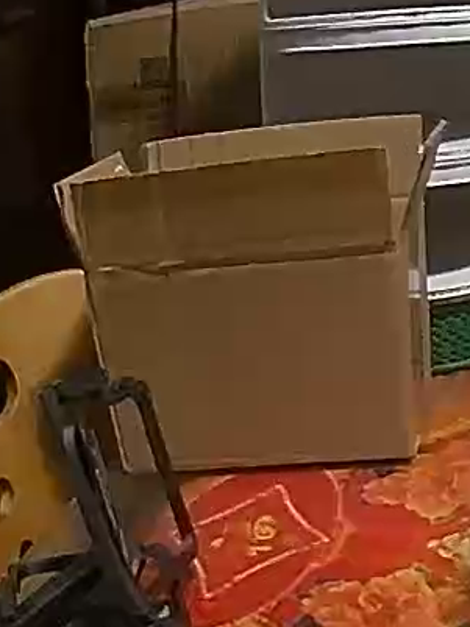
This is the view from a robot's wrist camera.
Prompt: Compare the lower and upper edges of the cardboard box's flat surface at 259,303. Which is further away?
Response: lower

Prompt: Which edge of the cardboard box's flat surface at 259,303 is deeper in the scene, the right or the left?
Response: left

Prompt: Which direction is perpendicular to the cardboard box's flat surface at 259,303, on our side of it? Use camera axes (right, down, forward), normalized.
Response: (-0.24, 0.41, -0.88)

